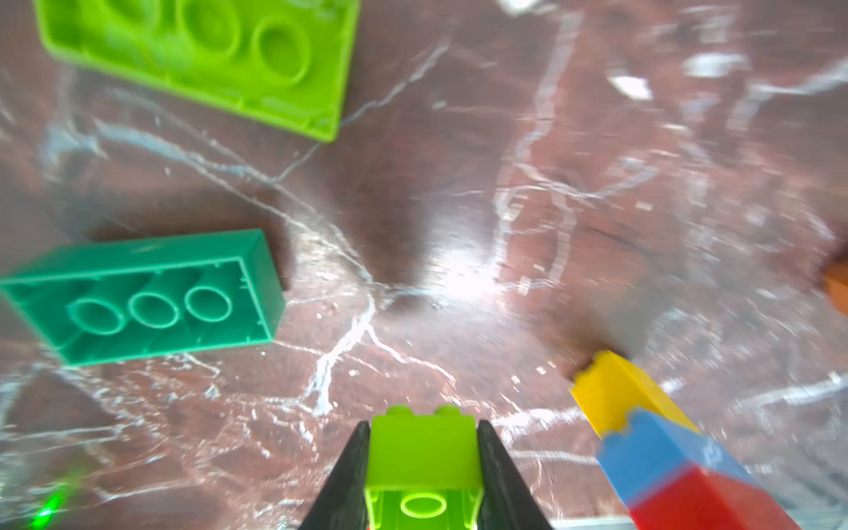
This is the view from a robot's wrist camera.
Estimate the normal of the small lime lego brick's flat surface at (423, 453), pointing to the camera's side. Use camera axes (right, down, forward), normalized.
[0.00, -0.82, -0.57]
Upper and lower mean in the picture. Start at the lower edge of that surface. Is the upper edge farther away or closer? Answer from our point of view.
farther away
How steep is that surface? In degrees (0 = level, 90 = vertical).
86 degrees
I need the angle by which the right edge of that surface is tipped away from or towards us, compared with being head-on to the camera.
0 degrees
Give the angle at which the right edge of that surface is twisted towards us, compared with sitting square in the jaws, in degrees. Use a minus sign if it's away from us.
0
